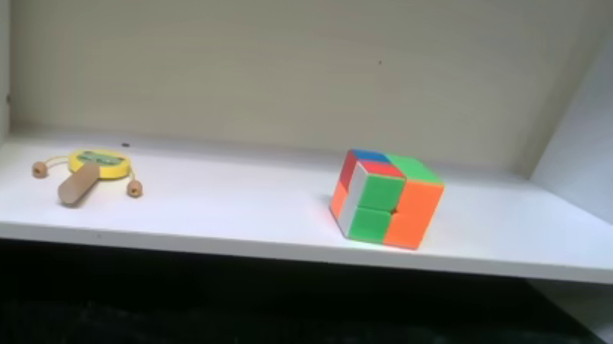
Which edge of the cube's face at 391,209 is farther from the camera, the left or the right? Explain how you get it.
Normal (right, down, forward): (0.17, 0.38, -0.91)
Result: Right
